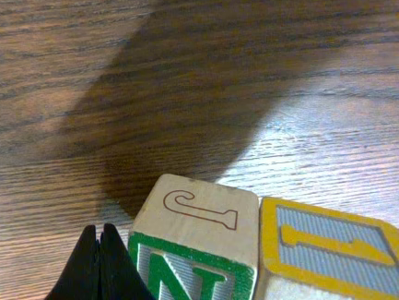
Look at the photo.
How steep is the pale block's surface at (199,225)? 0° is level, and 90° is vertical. 81°.
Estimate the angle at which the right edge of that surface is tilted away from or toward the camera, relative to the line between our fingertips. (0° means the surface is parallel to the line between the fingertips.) 1° toward.
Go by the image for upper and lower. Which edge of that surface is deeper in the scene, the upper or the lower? Upper.
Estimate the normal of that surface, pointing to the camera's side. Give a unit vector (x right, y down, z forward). x=0.16, y=-0.82, z=-0.56
